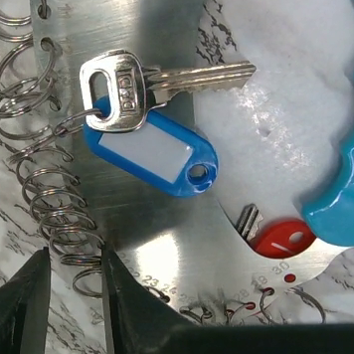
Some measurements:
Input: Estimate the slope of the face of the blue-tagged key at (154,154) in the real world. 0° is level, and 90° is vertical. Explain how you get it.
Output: Normal (right, down, forward): [0.04, 0.35, -0.94]
Up: [0.04, 0.39, -0.92]
Result: 3°.
